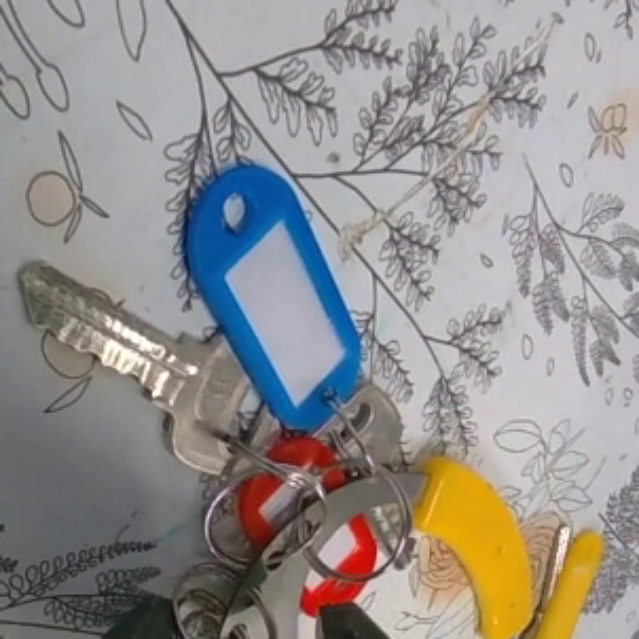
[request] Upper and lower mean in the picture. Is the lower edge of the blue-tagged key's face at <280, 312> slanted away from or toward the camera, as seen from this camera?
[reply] away
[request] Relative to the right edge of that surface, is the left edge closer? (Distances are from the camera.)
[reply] yes
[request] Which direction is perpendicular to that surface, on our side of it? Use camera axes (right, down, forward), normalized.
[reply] (0.68, 0.20, -0.71)
